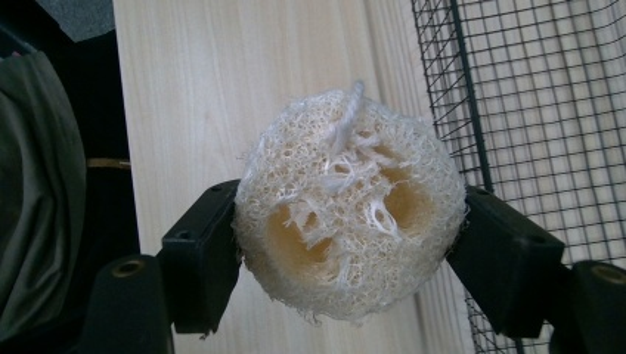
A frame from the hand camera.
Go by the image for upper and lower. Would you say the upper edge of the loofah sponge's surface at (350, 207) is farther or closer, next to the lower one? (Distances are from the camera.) Closer.
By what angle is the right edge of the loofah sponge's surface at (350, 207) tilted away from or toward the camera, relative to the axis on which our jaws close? 1 degree away from the camera.
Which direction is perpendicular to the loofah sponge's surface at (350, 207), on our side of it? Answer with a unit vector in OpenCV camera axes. x=0.03, y=0.13, z=-0.99
